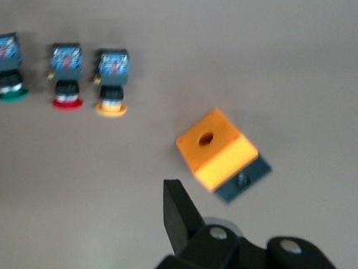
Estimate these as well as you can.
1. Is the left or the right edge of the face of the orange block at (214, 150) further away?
the left edge
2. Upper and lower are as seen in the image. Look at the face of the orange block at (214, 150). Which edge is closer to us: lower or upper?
the lower edge
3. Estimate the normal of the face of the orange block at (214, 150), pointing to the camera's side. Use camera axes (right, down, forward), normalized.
[-0.59, -0.59, -0.55]
